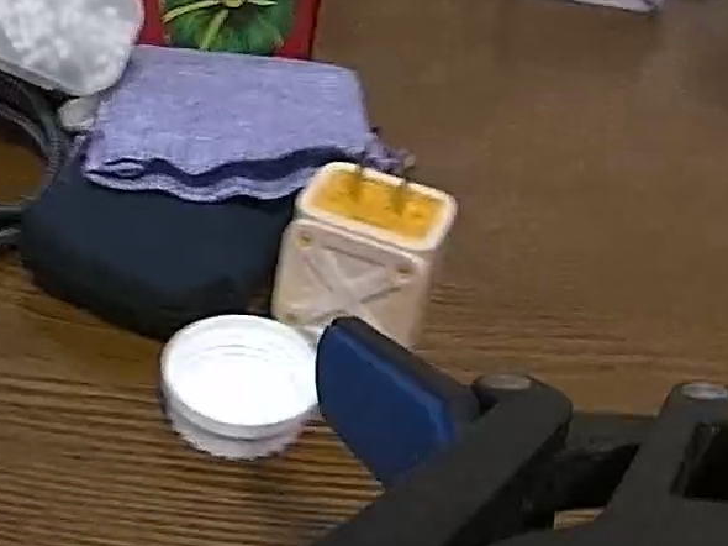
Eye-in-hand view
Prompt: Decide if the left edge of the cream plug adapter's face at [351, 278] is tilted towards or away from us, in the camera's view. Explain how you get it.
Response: Normal (right, down, forward): (-0.32, 0.51, -0.80)
Result: Away

